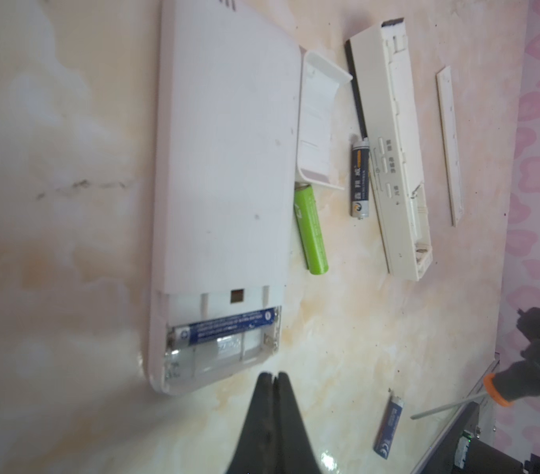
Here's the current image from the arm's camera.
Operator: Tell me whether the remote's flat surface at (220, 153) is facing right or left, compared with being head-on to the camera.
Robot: Right
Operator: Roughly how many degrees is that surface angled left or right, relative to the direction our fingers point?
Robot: 39° right
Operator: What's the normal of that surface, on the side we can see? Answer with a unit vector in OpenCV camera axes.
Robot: (0.60, 0.05, -0.80)
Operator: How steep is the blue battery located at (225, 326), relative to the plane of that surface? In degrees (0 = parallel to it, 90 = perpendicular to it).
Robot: 4°
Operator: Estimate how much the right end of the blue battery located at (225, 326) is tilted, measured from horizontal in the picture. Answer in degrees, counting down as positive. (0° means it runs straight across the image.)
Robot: -14
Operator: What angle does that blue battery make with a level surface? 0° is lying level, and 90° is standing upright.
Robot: 1°
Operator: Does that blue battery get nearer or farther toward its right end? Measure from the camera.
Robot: Farther
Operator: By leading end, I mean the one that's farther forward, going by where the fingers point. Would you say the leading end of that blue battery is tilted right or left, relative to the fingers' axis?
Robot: Right
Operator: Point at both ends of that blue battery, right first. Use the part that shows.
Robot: (277, 314) and (169, 340)
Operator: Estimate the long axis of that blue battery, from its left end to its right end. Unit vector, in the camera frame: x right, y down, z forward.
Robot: (0.75, 0.02, 0.66)
